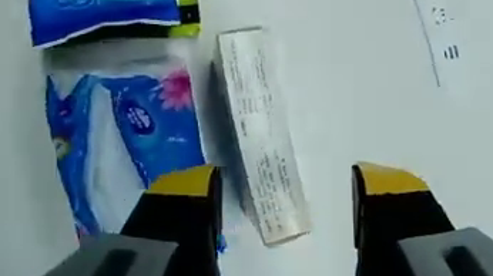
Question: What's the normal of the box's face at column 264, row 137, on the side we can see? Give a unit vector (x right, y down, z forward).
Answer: [0.27, 0.01, -0.96]

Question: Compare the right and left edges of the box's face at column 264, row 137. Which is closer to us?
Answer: The left edge

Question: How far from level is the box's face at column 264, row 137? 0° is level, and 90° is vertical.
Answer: 5°

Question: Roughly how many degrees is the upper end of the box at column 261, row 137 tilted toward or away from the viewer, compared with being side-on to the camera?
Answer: Toward the viewer by 5°

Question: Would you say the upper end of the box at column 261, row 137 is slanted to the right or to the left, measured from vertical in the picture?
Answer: To the left

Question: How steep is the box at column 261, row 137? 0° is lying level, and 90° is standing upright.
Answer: 0°

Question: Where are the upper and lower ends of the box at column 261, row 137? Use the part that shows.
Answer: column 238, row 30 and column 288, row 241

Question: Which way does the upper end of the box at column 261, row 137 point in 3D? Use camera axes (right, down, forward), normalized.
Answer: [-0.22, -0.97, -0.07]

